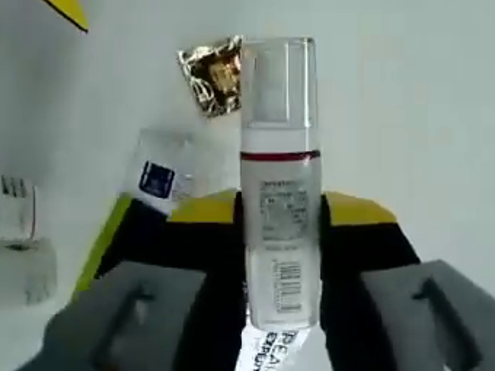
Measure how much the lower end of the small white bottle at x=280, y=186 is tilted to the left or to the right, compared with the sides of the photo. 3° right
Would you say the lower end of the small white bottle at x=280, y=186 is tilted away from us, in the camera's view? yep
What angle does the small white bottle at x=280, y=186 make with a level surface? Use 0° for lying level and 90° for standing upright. 22°
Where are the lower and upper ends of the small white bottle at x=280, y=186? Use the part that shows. x=288, y=330 and x=273, y=39
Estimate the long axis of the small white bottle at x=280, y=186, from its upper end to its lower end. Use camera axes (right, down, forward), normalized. x=0.05, y=0.96, z=0.27
